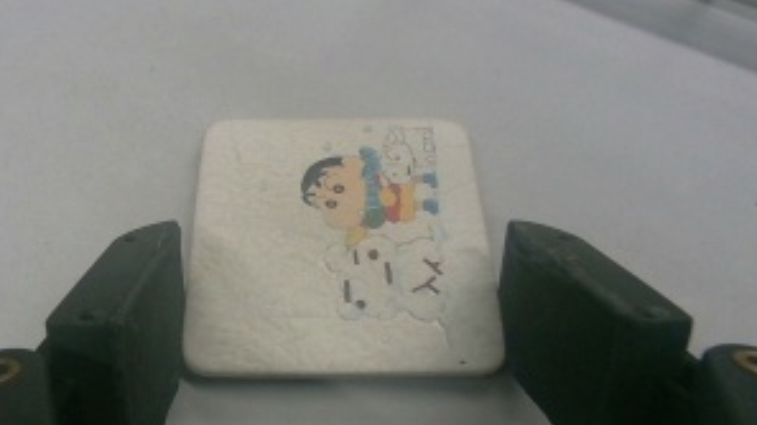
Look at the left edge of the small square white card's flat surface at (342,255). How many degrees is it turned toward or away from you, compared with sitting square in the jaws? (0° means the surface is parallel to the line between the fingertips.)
away by 1 deg
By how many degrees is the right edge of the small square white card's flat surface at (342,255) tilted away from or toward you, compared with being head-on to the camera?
away by 4 deg
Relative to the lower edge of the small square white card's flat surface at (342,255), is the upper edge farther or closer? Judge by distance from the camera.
farther
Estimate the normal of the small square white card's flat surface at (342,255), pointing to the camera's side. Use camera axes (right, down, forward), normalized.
x=0.12, y=-0.51, z=-0.85
